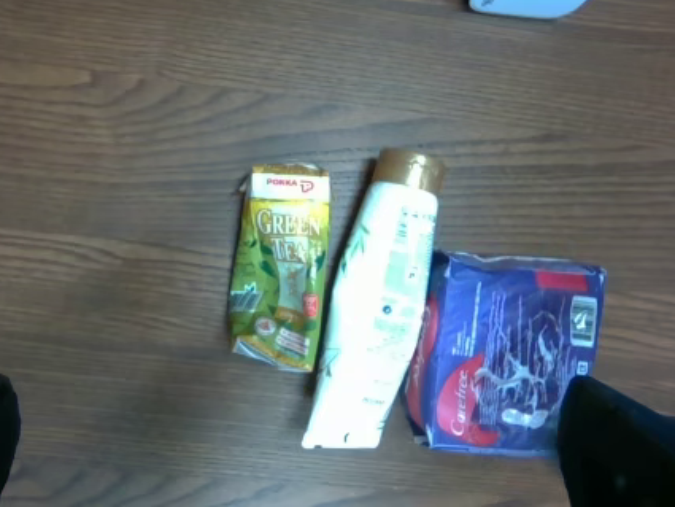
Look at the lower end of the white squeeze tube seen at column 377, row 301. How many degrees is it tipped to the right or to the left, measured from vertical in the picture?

Left by 13°

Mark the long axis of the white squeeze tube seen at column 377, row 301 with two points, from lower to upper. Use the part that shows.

column 340, row 459 and column 411, row 152

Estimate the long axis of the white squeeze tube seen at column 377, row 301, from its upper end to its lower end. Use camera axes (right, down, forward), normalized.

[-0.23, 0.97, -0.04]

